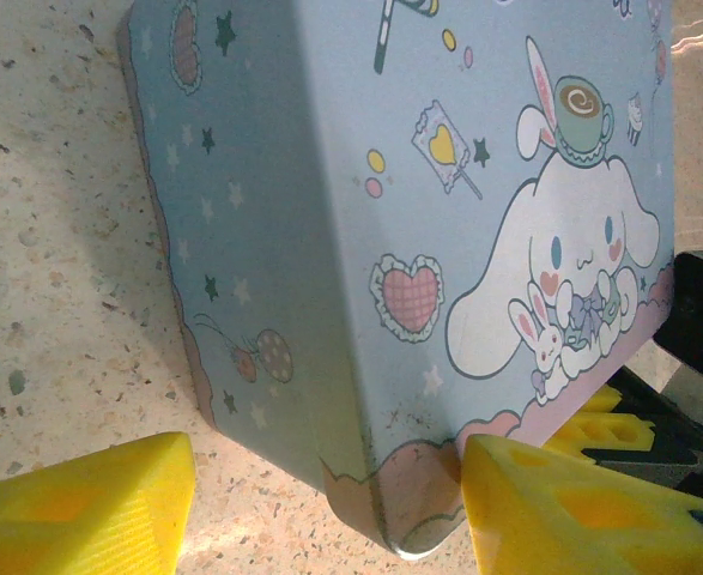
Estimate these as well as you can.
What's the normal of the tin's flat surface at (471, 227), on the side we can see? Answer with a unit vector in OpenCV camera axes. x=0.66, y=0.05, z=-0.75
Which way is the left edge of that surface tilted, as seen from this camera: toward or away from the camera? toward
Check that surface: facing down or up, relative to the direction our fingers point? up
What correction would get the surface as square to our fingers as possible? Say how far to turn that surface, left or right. turn it left by 41°
